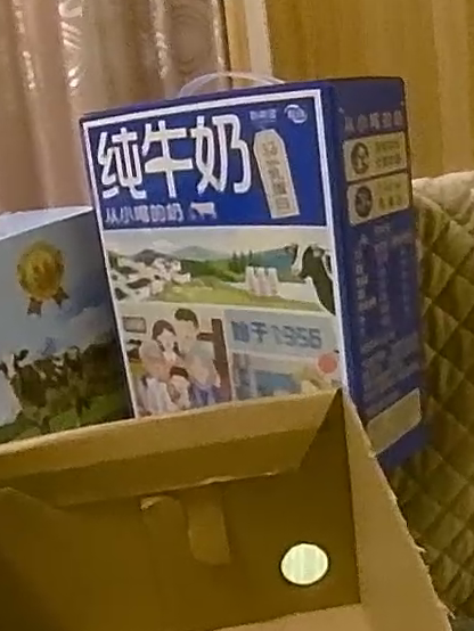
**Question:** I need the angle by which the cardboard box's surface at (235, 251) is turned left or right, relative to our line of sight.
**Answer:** left by 40°

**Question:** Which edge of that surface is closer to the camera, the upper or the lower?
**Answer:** the upper edge

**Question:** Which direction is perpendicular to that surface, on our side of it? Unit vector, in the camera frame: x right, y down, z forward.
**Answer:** (-0.62, 0.28, -0.73)

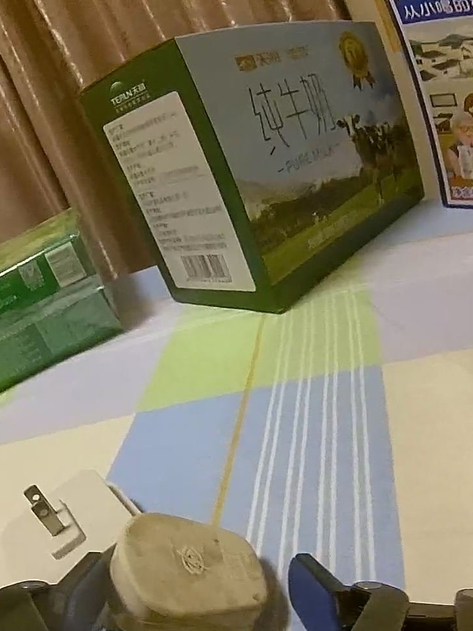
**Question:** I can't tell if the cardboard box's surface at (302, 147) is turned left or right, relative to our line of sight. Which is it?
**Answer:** right

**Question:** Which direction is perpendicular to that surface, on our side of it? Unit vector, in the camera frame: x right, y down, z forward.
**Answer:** (0.69, 0.08, -0.72)

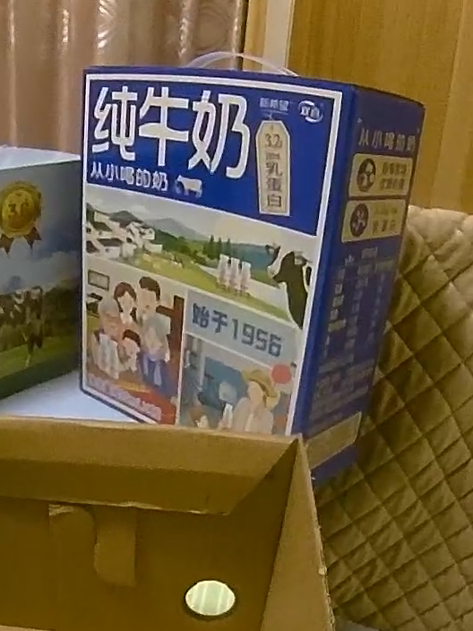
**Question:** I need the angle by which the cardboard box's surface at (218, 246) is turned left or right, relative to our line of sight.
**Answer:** left by 41°

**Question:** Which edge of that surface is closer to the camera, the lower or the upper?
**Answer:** the upper edge

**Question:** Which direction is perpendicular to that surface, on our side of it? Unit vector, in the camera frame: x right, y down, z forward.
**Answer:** (-0.63, 0.20, -0.75)

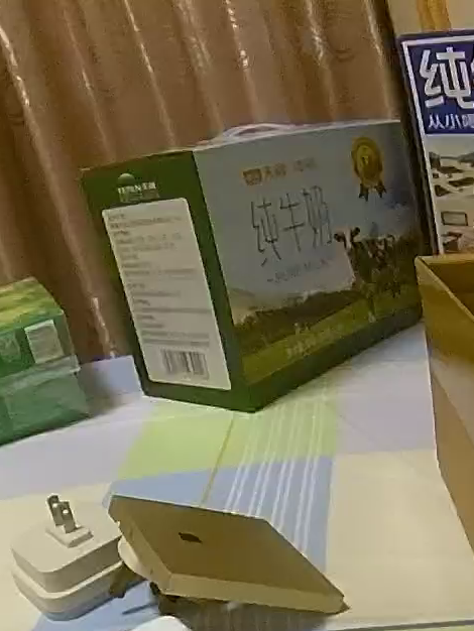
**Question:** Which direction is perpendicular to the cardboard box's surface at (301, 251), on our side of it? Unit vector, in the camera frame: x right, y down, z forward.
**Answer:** (0.73, 0.02, -0.68)

